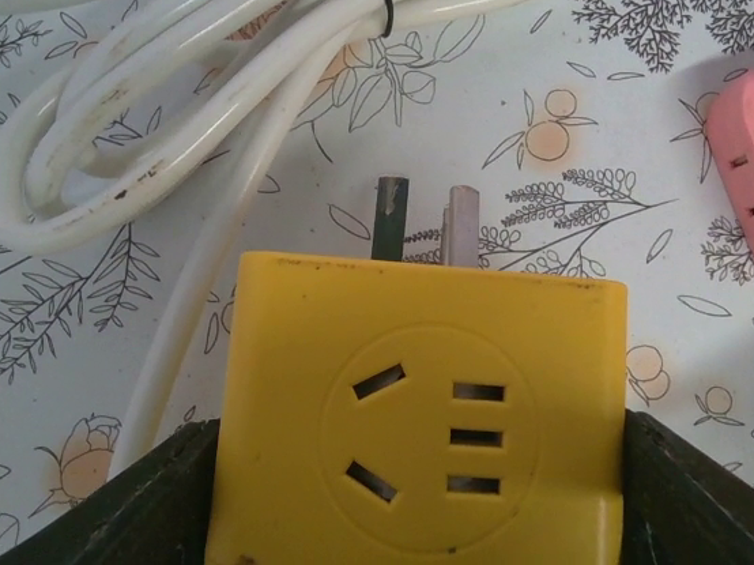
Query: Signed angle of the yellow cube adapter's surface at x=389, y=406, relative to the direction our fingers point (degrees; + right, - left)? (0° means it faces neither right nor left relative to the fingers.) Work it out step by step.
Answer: Normal (right, down, forward): (-0.01, -0.09, -1.00)
Fingers: (0.05, -0.49, 0.87)
Result: 4
